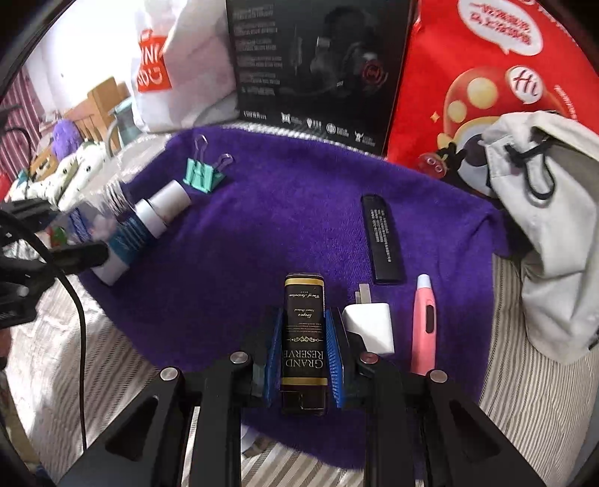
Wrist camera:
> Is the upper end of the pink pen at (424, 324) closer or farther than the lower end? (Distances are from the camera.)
Farther
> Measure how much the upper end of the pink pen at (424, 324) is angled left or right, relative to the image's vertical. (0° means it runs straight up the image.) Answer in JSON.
{"direction": "none", "degrees": 0}
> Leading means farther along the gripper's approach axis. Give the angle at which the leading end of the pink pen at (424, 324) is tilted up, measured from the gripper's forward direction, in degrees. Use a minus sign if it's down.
43
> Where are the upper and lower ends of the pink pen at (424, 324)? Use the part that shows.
(422, 274) and (422, 375)
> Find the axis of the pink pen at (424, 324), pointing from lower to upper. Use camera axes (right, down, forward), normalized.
[0.20, -0.80, 0.56]
